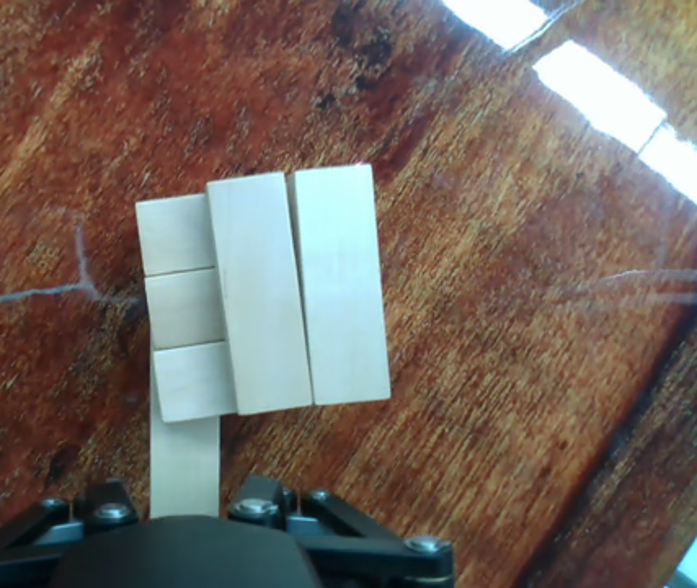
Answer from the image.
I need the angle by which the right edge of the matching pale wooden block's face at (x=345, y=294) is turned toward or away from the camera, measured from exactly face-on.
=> 13 degrees away
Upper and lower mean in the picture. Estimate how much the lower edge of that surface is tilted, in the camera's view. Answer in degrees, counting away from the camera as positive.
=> 2
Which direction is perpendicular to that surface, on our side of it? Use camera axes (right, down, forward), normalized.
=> x=0.22, y=0.04, z=-0.97
